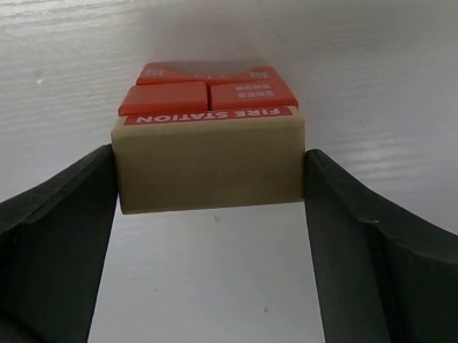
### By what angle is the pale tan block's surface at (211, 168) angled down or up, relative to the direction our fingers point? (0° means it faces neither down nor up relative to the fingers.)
Up by 33°

